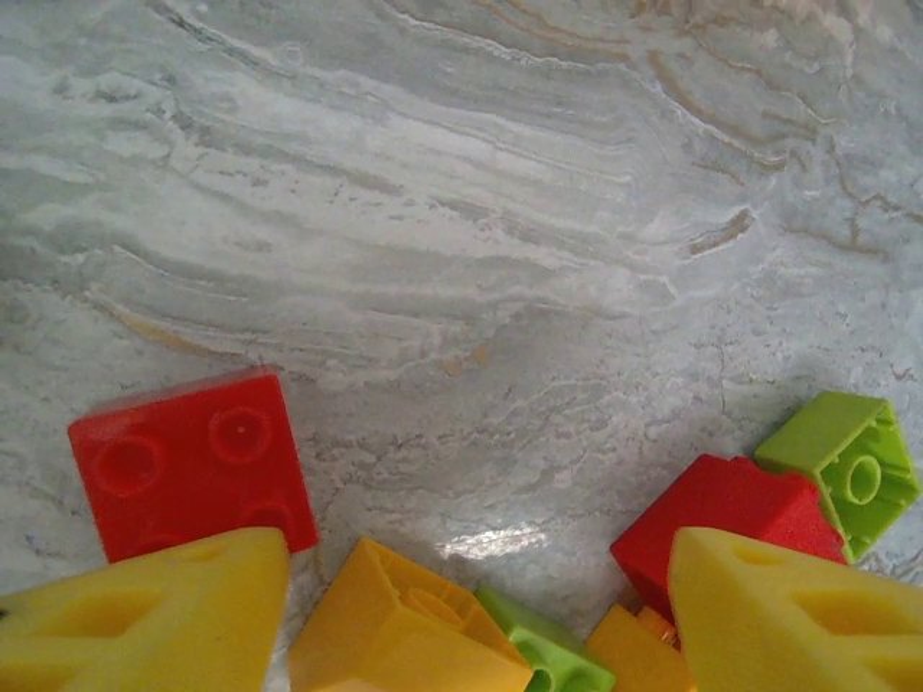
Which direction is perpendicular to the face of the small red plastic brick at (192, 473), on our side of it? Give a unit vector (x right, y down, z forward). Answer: (0.46, -0.01, -0.89)
